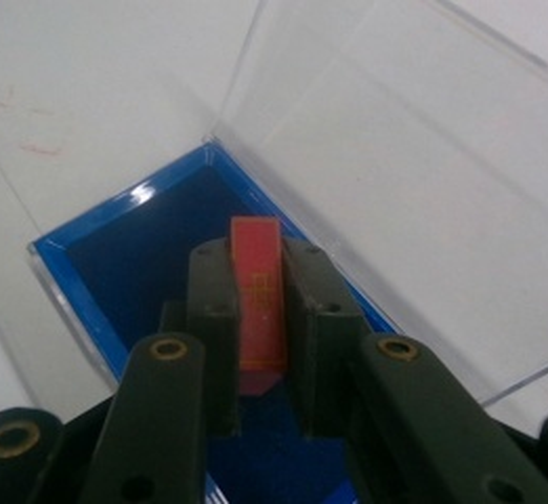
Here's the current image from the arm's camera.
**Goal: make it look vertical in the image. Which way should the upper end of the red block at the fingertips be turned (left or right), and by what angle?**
turn it right by 4 deg

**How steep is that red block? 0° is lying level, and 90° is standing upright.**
5 deg

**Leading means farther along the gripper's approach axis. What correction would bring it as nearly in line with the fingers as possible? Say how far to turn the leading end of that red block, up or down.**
turn it down by 40 deg

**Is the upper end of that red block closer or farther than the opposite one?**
farther

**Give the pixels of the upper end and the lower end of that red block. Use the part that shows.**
(255, 216) and (266, 393)

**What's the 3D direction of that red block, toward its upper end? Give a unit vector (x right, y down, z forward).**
(-0.07, -0.85, 0.52)

